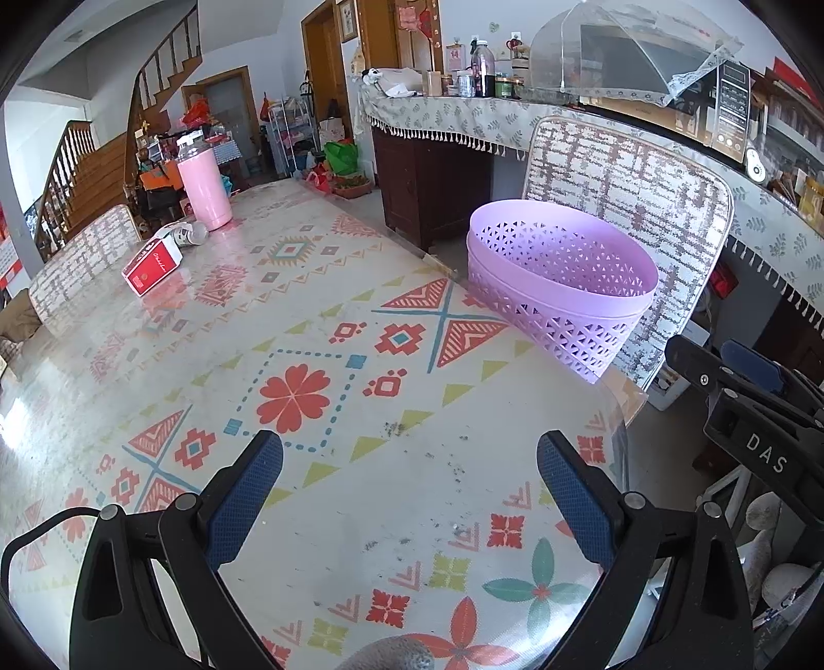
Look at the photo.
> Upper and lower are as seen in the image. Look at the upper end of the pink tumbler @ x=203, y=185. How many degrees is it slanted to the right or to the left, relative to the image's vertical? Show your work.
Ends: upper x=190, y=143; lower x=219, y=227
Result: left by 19°
